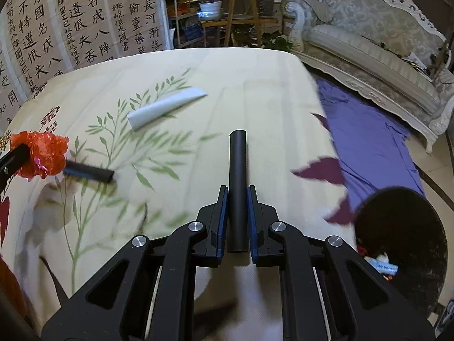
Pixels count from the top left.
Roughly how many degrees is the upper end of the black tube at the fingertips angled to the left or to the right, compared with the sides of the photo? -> 0°.
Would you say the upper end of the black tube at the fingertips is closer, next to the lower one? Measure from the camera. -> No.
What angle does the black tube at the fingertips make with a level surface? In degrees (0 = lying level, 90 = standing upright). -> 2°.
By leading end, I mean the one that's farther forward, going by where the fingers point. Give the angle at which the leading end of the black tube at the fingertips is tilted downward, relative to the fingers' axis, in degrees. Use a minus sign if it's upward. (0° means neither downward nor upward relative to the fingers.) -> -38
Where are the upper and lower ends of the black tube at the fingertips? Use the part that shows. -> (238,130) and (238,252)
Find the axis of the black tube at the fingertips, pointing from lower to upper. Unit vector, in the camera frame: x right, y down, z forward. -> [0.04, -0.87, 0.50]
